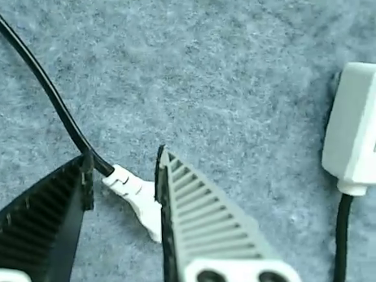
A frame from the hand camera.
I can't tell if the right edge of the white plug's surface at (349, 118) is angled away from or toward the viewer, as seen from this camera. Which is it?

Toward the viewer

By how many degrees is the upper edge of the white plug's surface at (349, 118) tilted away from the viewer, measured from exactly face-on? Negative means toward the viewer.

4

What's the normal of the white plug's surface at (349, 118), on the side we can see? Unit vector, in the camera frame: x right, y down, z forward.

[-0.91, -0.04, -0.40]

